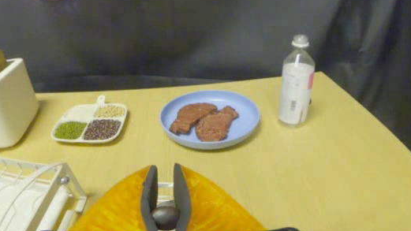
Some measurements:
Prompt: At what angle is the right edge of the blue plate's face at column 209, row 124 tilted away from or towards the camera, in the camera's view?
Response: Towards by 6°

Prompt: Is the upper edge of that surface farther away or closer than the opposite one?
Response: Farther away

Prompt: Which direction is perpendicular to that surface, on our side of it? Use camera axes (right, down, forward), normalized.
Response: x=-0.09, y=-0.77, z=-0.63

